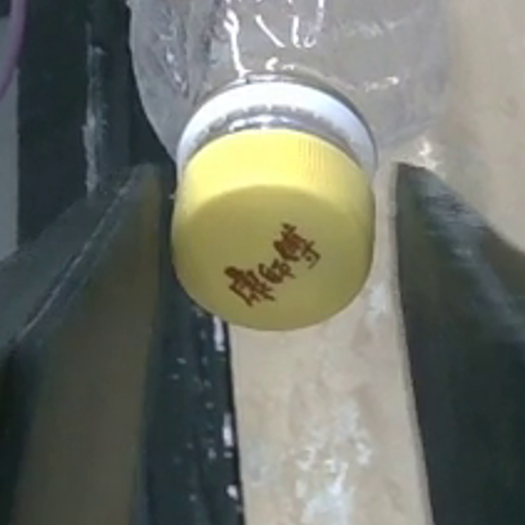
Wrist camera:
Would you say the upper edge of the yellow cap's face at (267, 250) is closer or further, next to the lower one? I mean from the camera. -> Closer
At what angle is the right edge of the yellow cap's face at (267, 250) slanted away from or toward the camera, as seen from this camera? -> 6° toward the camera
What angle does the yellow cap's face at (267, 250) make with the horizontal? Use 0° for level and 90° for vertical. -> 48°
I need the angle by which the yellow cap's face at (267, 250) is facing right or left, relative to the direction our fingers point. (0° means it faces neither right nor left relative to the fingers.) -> 5° left
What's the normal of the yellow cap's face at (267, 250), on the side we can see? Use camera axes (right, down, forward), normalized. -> (-0.09, 0.61, -0.78)
